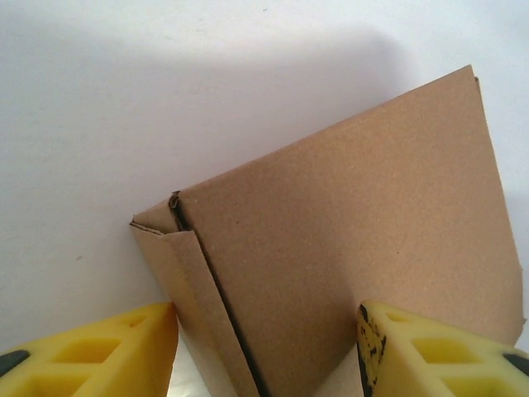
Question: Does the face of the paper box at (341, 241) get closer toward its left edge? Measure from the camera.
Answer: Yep.

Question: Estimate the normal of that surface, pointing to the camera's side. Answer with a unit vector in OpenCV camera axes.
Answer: [0.55, -0.01, -0.83]

